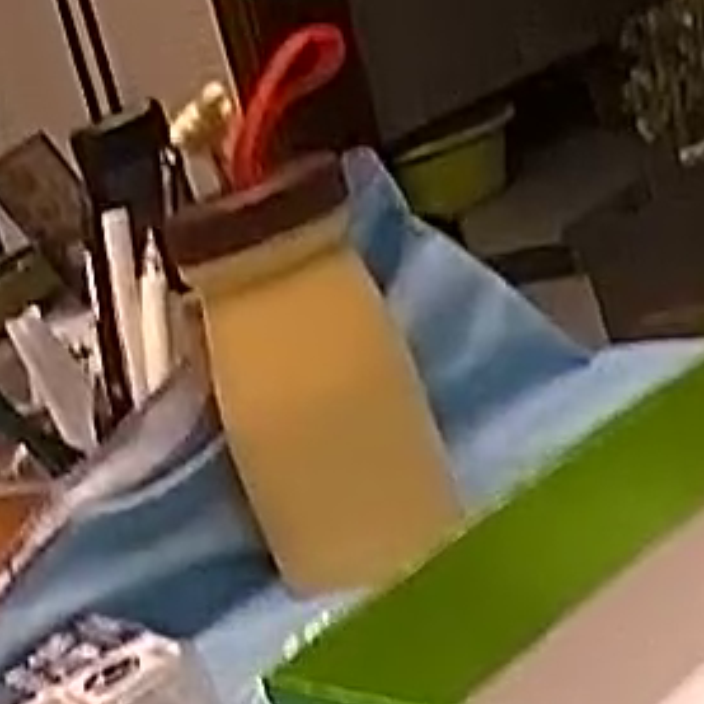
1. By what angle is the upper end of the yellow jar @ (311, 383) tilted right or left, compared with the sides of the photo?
18° left.
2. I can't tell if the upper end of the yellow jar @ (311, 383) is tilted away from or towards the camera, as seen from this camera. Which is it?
Towards.
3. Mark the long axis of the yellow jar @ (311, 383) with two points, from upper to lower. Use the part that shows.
(250, 182) and (378, 583)
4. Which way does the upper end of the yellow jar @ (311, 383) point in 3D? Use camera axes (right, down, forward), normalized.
x=-0.32, y=-0.93, z=-0.17
